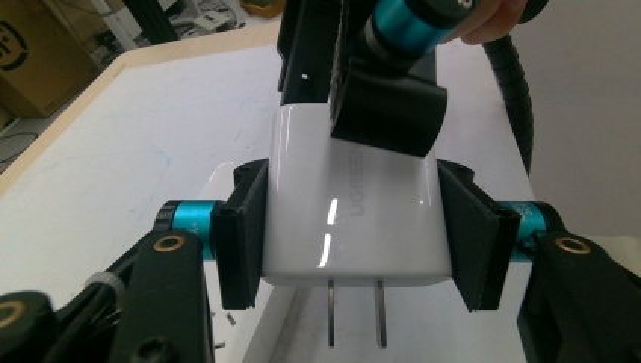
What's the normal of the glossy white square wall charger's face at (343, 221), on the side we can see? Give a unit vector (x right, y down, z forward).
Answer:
[-0.05, -0.28, -0.96]
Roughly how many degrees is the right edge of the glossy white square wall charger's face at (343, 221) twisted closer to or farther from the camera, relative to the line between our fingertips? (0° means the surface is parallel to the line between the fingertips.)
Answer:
closer by 3 degrees
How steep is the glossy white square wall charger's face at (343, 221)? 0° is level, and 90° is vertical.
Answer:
27 degrees
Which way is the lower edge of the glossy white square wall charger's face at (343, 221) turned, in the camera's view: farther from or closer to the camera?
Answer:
closer
